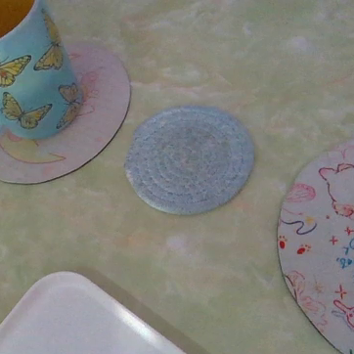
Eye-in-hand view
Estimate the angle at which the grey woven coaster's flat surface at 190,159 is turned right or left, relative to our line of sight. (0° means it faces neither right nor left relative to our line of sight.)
5° left
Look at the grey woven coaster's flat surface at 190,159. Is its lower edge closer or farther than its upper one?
closer
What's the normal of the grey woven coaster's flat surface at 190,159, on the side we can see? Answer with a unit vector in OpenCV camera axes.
(-0.09, -0.52, -0.85)
